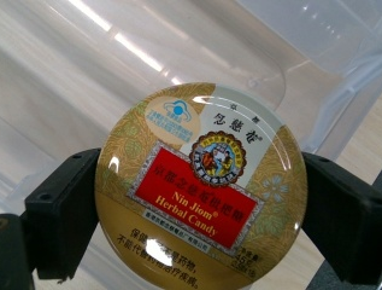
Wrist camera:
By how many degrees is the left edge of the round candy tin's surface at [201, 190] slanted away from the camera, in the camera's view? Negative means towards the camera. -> -6
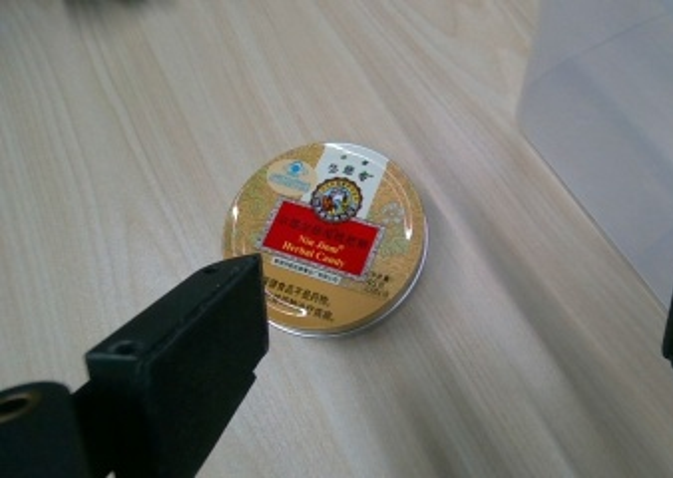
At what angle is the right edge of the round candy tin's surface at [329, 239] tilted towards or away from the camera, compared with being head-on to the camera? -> 13 degrees towards
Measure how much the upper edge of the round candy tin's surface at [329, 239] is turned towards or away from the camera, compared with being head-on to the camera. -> 22 degrees away
